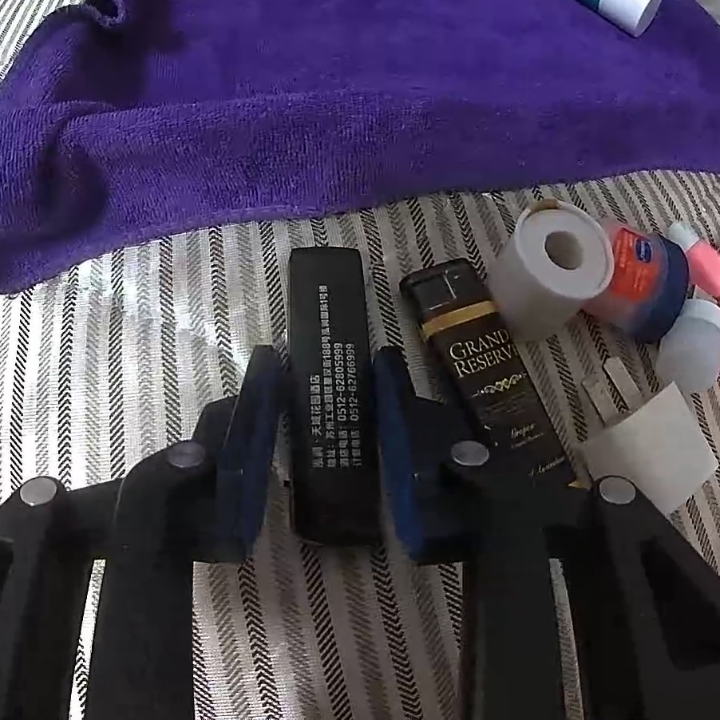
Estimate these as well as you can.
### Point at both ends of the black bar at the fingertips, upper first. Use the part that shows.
column 325, row 247 and column 338, row 549

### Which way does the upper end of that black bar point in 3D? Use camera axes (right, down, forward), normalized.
x=-0.07, y=-0.95, z=0.31

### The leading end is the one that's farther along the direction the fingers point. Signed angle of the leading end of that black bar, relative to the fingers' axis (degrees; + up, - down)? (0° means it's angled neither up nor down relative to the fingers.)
42

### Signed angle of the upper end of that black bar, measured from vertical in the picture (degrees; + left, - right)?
2

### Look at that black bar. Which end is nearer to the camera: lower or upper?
Lower

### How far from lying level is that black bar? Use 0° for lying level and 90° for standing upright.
0°

